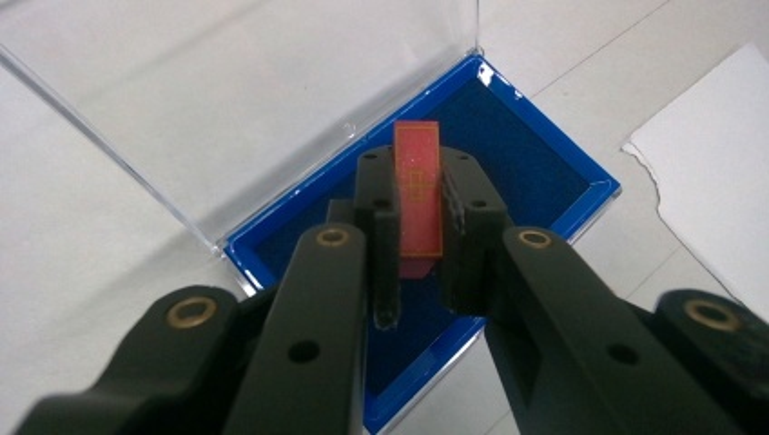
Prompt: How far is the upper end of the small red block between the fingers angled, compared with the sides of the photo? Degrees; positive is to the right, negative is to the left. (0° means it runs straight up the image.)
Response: -2

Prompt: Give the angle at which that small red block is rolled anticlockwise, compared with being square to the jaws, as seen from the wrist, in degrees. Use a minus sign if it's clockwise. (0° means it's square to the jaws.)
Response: 1

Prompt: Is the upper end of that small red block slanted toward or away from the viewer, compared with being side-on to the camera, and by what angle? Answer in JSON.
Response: {"direction": "away", "degrees": 14}

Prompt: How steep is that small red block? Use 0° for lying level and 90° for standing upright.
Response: 6 deg

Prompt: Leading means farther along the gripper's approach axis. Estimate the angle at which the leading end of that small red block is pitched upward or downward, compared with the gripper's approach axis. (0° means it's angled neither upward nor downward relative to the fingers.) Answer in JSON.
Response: {"direction": "up", "degrees": 62}

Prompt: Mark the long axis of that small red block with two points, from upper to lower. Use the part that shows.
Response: (417, 121) and (423, 278)

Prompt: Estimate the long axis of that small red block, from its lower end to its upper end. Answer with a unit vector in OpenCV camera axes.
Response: x=-0.02, y=-0.98, z=0.19

